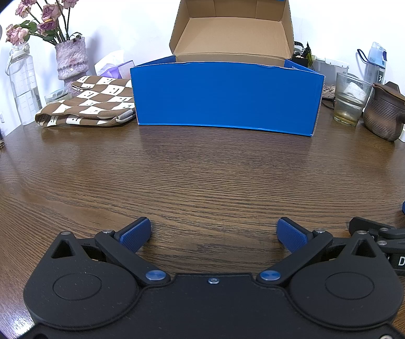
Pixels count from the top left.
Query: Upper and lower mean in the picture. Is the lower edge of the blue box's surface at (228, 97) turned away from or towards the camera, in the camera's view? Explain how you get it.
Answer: Normal (right, down, forward): x=-0.18, y=0.62, z=-0.76
Result: away from the camera
